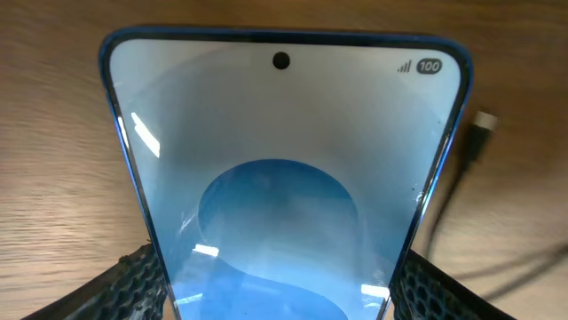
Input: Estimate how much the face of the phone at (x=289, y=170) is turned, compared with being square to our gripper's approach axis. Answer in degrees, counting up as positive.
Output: -5
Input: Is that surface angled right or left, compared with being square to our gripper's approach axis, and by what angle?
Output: left by 3 deg
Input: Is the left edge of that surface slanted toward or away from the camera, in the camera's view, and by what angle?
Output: away by 3 deg
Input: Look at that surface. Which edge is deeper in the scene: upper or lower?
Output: lower
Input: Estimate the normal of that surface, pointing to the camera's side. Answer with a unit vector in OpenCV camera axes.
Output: x=-0.07, y=0.51, z=-0.86
